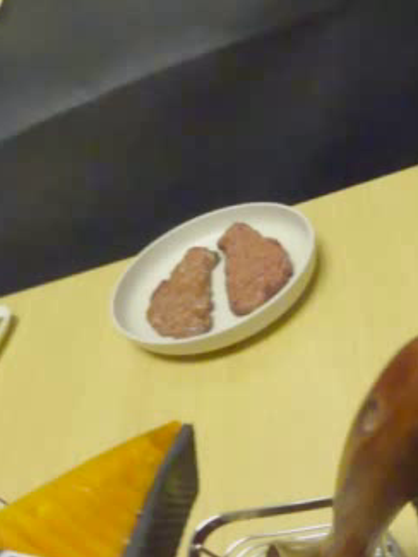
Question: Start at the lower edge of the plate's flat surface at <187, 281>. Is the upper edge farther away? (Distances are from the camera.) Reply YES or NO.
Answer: YES

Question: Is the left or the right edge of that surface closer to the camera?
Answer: right

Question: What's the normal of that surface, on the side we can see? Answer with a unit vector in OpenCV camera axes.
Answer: x=-0.45, y=-0.72, z=-0.53

